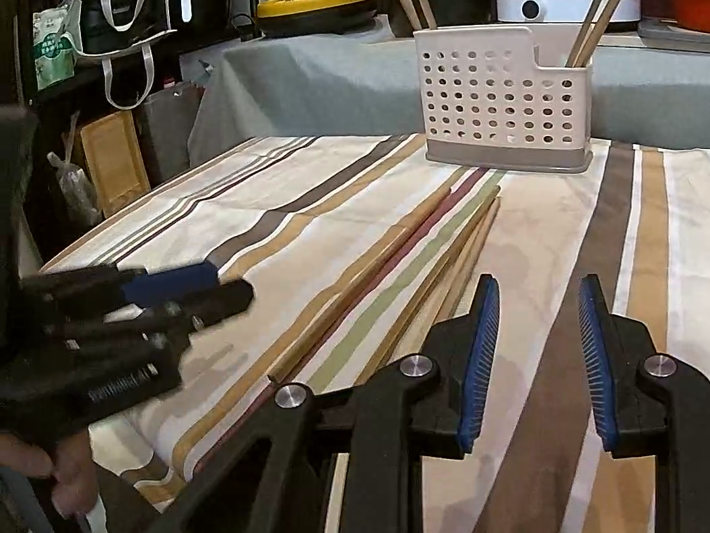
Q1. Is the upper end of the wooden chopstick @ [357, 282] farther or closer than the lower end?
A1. Farther

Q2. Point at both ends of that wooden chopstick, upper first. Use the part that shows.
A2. [446, 184] and [273, 382]

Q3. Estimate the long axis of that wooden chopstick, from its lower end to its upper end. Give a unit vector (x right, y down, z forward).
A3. x=0.54, y=-0.56, z=0.64

